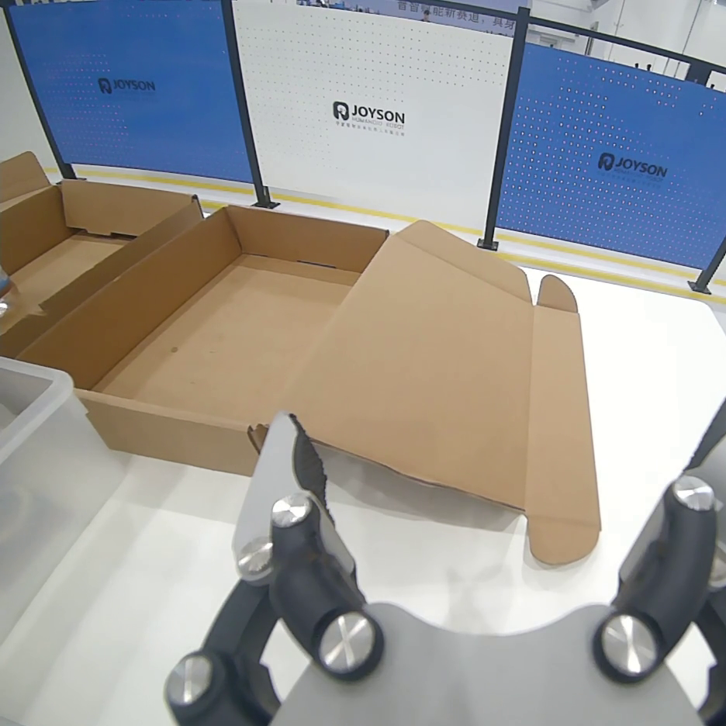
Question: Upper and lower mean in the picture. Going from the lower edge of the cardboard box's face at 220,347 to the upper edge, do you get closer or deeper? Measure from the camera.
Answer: Deeper

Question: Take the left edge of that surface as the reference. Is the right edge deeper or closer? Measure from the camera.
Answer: Closer

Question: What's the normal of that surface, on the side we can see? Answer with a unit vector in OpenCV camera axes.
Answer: (-0.09, -0.72, -0.68)

